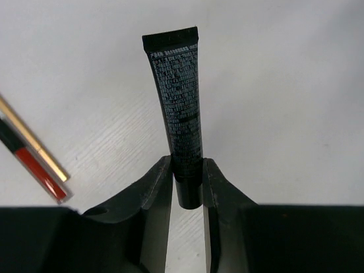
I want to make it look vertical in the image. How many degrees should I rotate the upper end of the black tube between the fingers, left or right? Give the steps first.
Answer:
Ends: upper (172, 29); lower (191, 208)
Result: turn it right by 6 degrees
